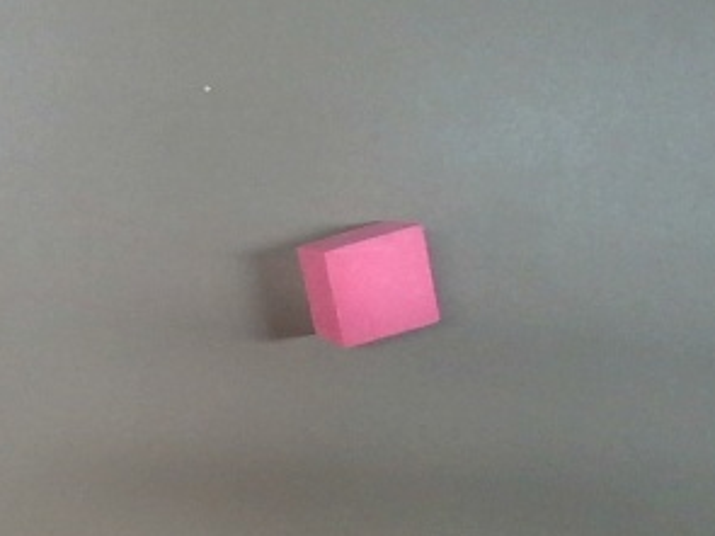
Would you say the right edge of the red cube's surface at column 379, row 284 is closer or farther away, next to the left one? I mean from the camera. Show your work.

Normal (right, down, forward): (0.28, 0.04, -0.96)
Result: farther away

